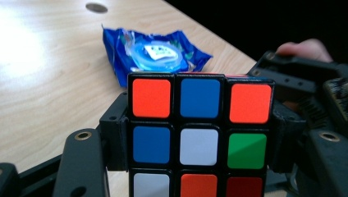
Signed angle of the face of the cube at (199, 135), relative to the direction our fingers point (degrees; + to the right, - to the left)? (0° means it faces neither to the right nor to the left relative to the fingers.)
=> -3
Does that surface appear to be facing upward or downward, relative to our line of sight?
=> down
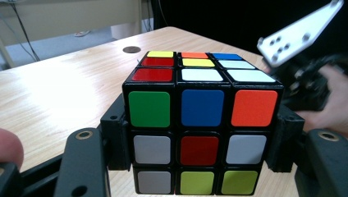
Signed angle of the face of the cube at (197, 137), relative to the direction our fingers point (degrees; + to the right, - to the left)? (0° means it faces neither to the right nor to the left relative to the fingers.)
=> -1
